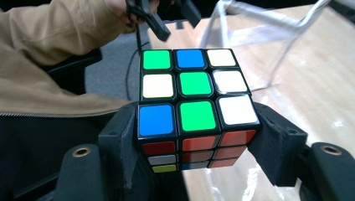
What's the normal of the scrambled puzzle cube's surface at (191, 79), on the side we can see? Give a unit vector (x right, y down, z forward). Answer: (0.04, -0.54, -0.84)
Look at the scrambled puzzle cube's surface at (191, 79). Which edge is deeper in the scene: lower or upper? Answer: Upper.
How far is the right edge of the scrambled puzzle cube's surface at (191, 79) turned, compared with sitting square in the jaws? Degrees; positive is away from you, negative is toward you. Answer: 2
